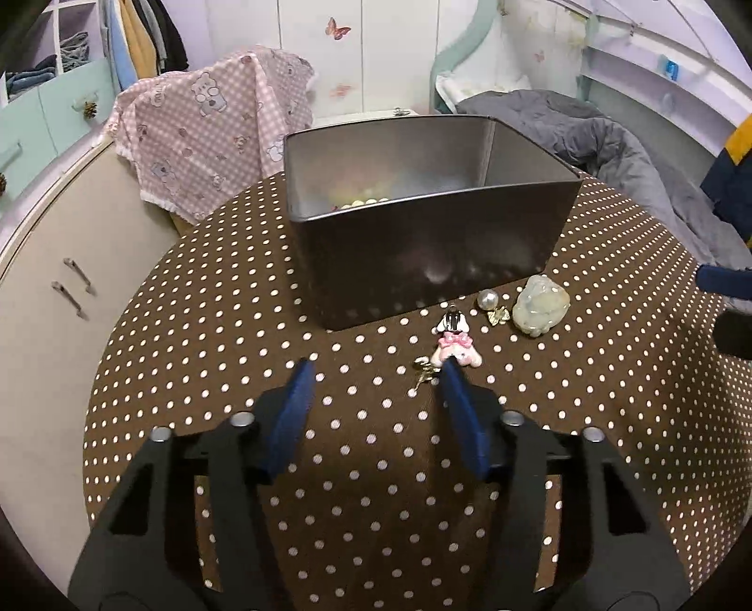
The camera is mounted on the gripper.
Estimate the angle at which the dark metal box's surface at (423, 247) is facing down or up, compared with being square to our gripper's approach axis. 34° down
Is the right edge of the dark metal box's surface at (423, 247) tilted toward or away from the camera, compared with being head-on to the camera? Away
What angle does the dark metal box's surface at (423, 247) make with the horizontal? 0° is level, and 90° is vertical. 90°
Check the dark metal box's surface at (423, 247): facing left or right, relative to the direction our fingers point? Right
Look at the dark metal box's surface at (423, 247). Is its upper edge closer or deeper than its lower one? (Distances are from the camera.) Closer
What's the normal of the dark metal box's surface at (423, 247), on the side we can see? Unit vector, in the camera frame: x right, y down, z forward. x=0.26, y=0.77, z=-0.59
